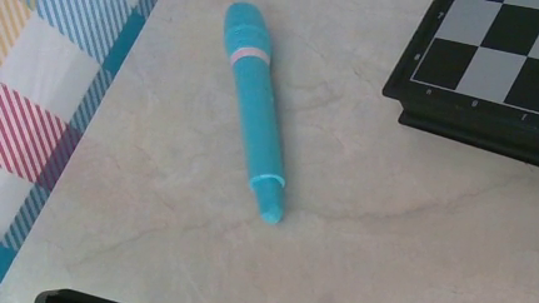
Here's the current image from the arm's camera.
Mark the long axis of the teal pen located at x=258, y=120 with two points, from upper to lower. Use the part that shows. x=240, y=2 and x=274, y=222
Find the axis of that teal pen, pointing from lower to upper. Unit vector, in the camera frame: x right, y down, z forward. [-0.11, -0.82, 0.56]
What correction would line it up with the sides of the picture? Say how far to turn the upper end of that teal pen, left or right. Turn it 9 deg right
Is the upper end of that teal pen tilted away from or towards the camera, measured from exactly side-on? Away
